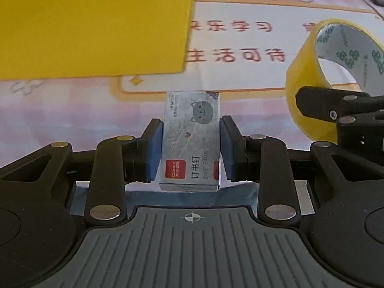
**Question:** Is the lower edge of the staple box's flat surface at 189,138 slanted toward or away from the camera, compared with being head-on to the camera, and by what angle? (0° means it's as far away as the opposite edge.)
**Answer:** Toward by 24°

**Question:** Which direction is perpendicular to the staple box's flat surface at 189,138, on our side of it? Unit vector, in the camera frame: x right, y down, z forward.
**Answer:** x=0.01, y=-0.39, z=-0.92

